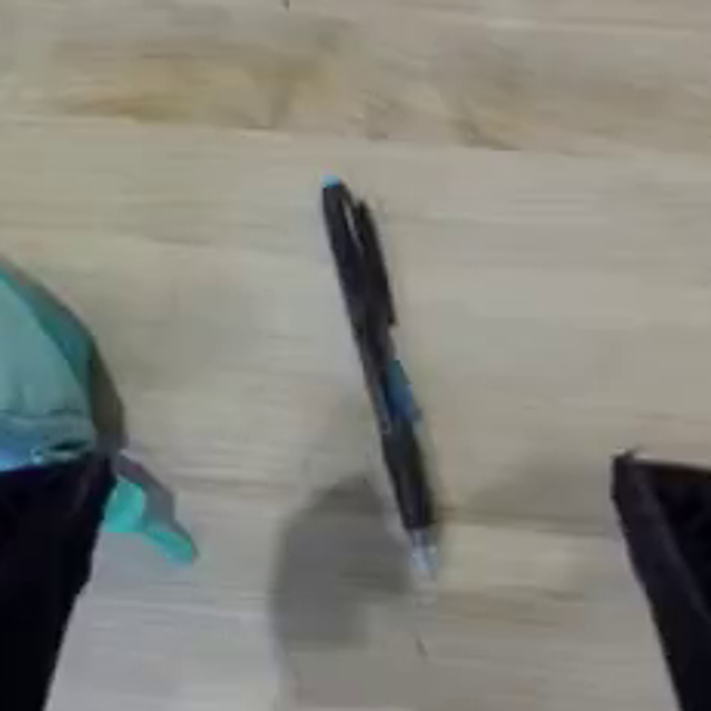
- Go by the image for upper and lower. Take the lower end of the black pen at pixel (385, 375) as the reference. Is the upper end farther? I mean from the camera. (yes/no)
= Yes.
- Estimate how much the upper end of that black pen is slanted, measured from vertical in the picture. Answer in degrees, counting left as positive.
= 13
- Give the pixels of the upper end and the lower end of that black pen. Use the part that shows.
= (338, 177) and (432, 574)
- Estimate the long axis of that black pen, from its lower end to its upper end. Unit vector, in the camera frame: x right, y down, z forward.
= (-0.22, -0.96, 0.17)
